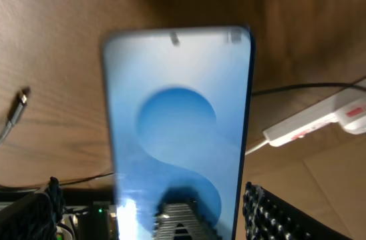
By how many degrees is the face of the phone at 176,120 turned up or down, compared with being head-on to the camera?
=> Down by 19 degrees
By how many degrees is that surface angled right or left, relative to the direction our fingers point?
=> Left by 5 degrees
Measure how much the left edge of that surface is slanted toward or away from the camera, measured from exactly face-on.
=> Toward by 1 degree
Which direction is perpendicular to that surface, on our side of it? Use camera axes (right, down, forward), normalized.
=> x=0.04, y=0.32, z=-0.94
